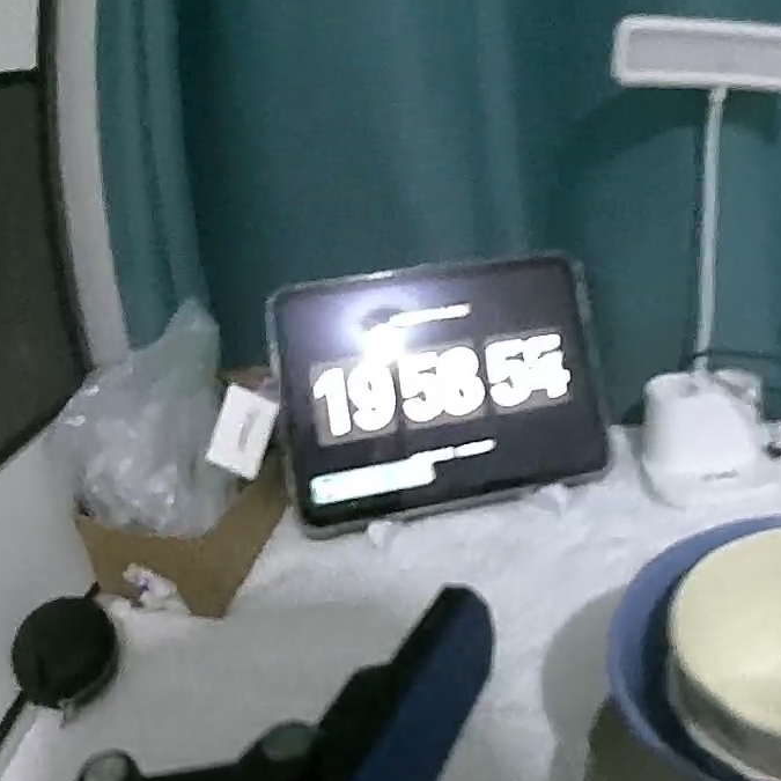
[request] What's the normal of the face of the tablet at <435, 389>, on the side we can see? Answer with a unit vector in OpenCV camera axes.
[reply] [0.01, -0.14, -0.99]
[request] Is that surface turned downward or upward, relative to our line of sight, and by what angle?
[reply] up by 8°
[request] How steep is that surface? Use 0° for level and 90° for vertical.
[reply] 61°
